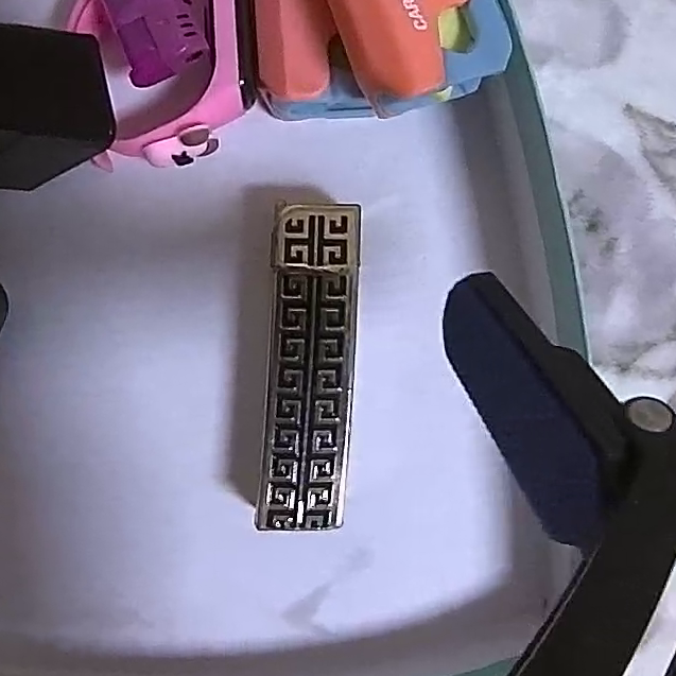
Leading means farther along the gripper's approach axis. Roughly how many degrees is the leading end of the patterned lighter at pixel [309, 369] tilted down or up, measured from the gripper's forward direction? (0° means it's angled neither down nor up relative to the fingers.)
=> up by 57°
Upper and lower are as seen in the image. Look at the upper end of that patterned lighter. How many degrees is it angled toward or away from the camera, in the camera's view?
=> toward the camera by 7°
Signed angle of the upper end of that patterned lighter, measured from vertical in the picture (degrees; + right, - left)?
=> 4
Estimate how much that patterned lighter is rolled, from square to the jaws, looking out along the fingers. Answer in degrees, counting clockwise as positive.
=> 5
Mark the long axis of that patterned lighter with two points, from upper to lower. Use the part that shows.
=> [317, 204] and [294, 531]
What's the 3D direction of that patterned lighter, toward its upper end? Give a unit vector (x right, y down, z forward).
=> [0.04, -1.00, -0.07]
